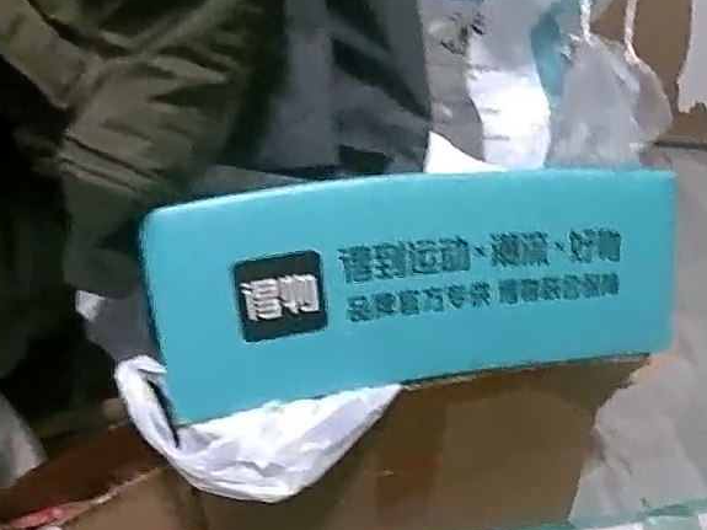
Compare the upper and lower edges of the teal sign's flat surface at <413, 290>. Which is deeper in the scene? Lower
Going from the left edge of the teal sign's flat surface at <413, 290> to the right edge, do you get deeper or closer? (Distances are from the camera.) Deeper
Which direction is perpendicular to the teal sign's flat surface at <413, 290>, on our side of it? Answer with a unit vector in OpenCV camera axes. (0.24, 0.21, -0.95)
